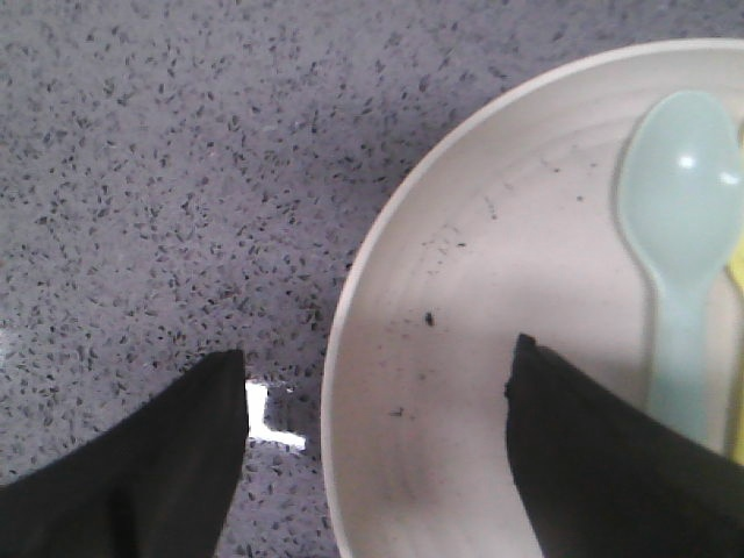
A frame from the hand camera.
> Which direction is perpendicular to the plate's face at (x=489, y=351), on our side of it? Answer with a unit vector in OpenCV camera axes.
[-0.08, -0.08, -0.99]
